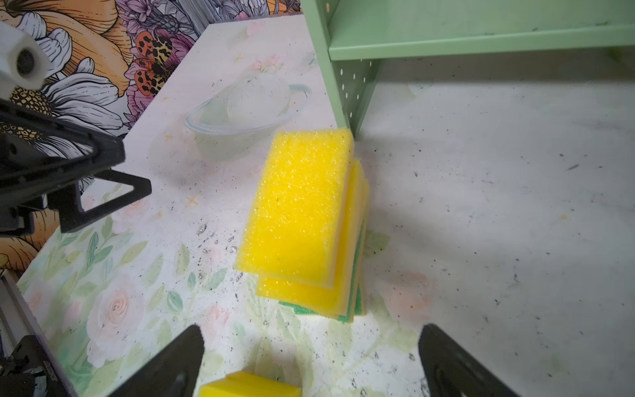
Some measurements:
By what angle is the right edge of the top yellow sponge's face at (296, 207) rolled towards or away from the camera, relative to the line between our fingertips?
19 degrees towards
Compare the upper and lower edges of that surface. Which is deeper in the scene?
upper
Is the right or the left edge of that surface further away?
left
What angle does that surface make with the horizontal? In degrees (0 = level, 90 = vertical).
1 degree
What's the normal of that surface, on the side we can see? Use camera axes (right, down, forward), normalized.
[-0.29, -0.45, -0.84]
